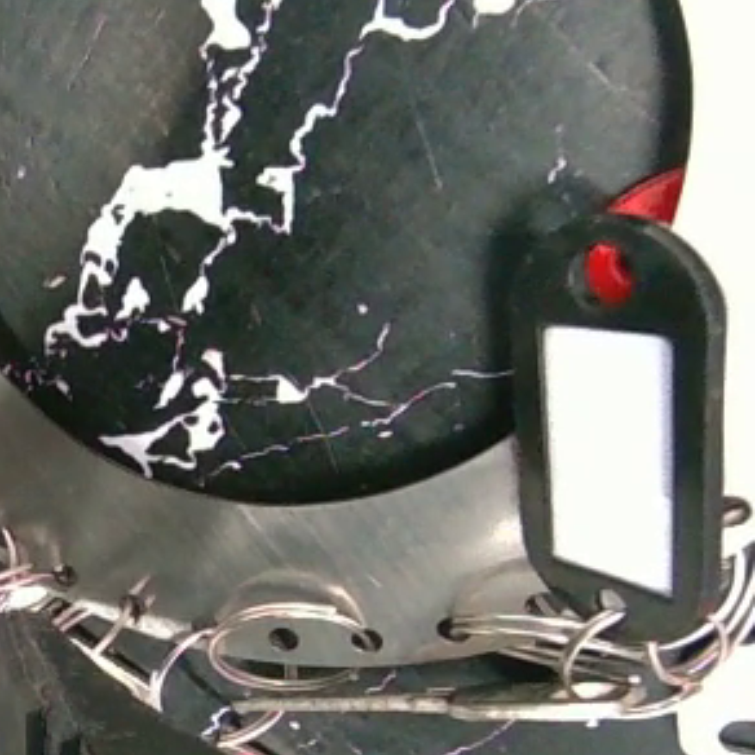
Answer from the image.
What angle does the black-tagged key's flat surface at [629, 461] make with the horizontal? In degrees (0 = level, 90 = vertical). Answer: 27°.
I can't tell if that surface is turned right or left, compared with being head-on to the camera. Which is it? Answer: Left.
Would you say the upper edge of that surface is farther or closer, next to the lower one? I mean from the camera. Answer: Closer.
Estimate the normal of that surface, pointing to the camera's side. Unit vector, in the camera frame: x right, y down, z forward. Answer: (-0.51, 0.36, -0.78)
